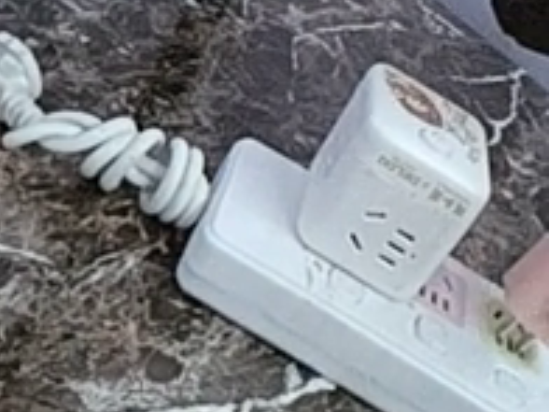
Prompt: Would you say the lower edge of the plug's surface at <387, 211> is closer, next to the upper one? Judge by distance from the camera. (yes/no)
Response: no

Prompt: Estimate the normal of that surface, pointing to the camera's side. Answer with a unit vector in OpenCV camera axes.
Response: (-0.15, 0.54, -0.83)

